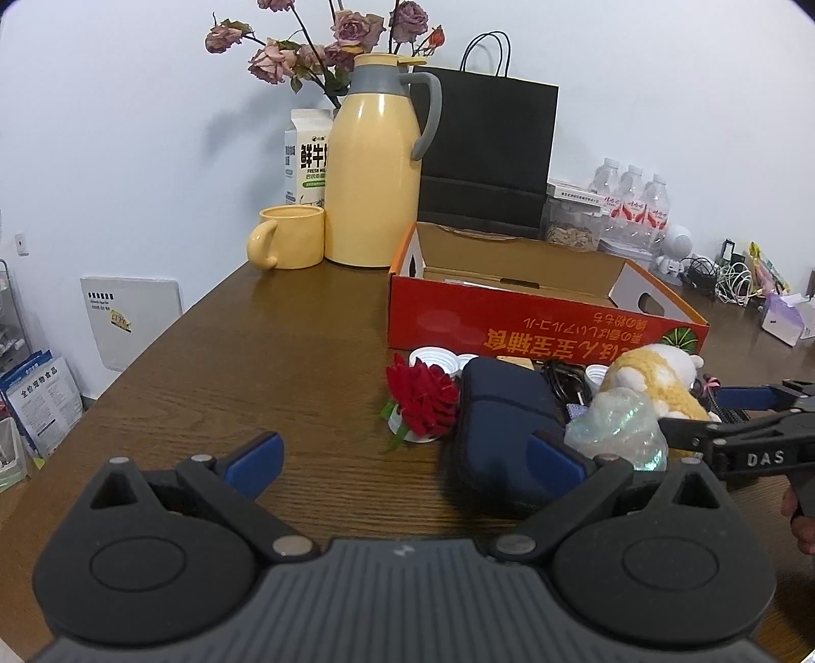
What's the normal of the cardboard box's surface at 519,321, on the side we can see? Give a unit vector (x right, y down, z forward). x=-0.10, y=0.50, z=-0.86
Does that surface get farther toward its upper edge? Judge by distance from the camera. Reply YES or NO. NO
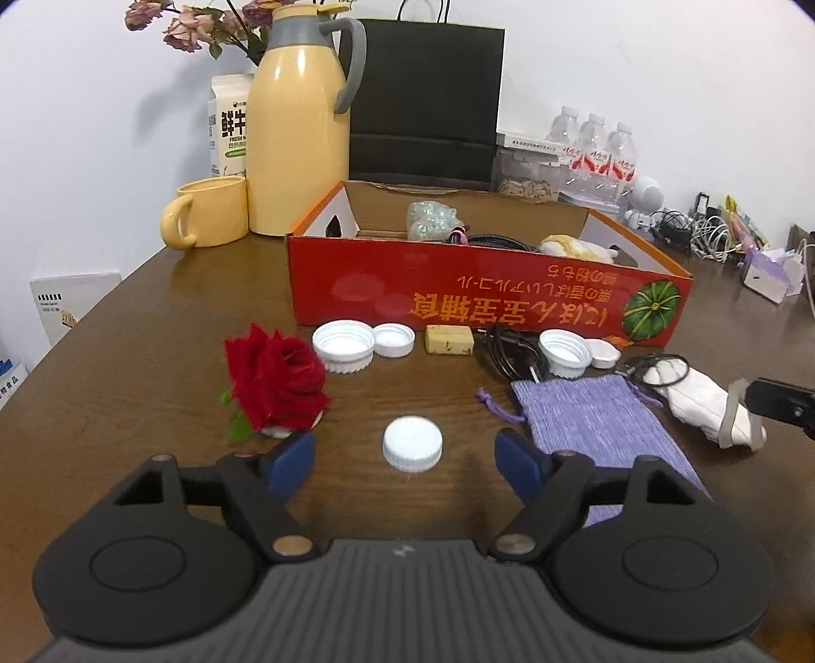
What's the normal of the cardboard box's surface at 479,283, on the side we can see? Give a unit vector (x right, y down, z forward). x=0.00, y=0.56, z=-0.83
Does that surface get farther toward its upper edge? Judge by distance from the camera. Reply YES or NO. NO
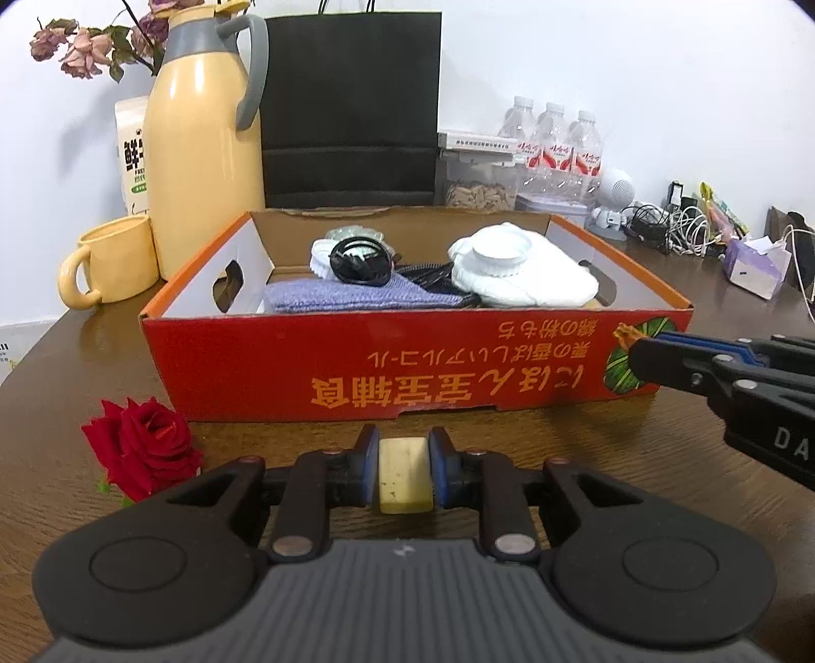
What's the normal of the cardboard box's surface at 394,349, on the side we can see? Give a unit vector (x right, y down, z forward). x=0.11, y=0.54, z=-0.83
